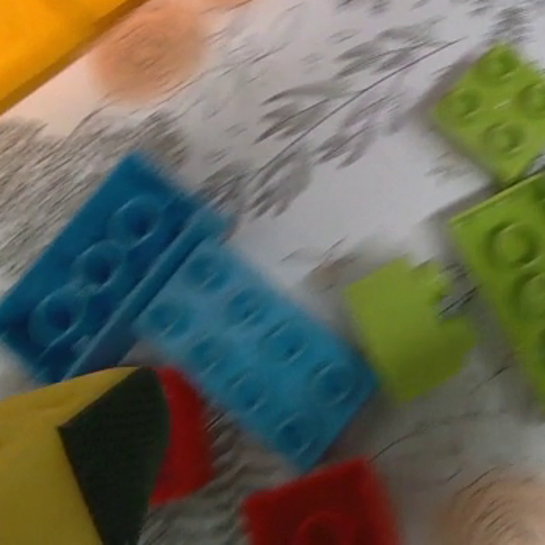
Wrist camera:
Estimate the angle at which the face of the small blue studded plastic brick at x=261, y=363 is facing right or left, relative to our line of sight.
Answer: 18 degrees left.
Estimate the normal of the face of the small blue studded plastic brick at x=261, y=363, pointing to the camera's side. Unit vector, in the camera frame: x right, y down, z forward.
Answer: (-0.29, -0.14, -0.95)
